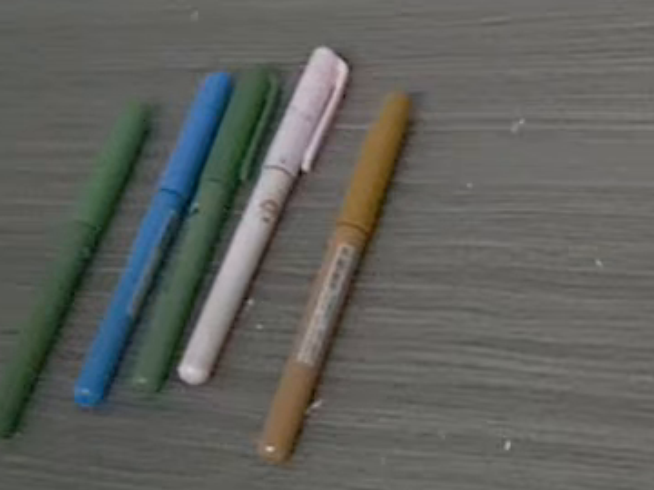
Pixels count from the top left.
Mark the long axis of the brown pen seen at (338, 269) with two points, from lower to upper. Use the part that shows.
(270, 460) and (402, 92)
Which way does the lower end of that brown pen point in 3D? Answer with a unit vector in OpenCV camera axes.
x=-0.29, y=0.85, z=-0.45
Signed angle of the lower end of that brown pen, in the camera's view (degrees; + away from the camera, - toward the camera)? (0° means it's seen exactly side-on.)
-26
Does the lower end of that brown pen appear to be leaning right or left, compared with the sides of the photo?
left
